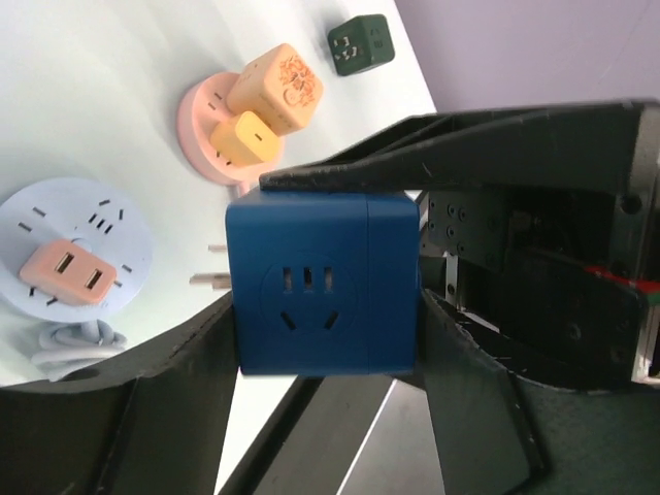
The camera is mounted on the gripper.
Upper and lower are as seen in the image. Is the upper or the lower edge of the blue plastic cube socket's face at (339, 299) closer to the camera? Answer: the upper edge
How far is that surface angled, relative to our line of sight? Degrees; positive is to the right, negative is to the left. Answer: 0
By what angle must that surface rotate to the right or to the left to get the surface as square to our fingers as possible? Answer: 0 degrees
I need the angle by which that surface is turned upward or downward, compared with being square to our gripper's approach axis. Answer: upward by 37 degrees
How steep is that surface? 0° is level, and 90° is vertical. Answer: 49 degrees
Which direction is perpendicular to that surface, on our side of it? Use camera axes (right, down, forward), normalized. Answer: x=-0.02, y=0.23, z=-0.97
